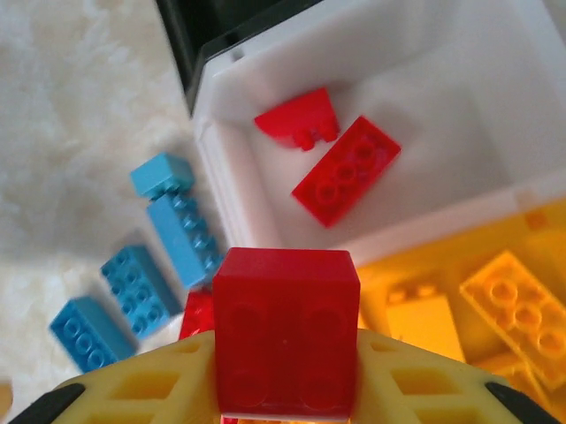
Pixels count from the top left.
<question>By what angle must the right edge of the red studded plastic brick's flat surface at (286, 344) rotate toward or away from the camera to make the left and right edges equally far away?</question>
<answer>Turn it away from the camera by 4 degrees.</answer>
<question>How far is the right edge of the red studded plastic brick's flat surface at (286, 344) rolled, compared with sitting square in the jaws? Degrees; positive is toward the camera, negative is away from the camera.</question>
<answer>4</answer>
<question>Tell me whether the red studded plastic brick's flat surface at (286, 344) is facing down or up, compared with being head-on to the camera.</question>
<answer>Down.</answer>
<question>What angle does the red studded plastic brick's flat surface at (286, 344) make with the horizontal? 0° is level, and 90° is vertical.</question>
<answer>19 degrees.</answer>
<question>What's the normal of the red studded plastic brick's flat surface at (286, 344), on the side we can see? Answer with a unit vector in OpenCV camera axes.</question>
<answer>(-0.07, 0.17, -0.98)</answer>
